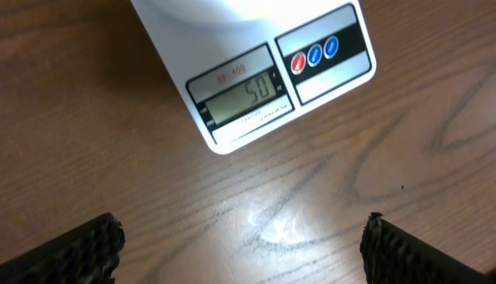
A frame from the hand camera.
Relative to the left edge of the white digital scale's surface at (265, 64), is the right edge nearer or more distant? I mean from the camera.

more distant

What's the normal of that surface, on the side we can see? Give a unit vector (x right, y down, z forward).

x=0.20, y=0.22, z=-0.96

